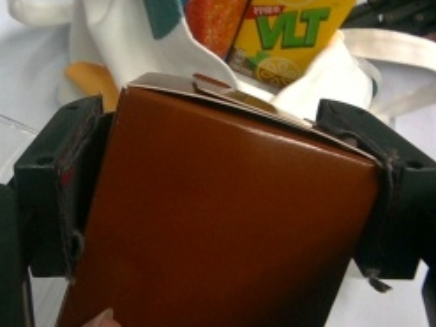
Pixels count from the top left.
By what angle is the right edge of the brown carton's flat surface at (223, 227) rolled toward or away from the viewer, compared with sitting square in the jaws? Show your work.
Normal (right, down, forward): [0.04, 0.25, -0.97]
Line between the fingertips: [0.99, -0.01, 0.11]
Result: 4° toward

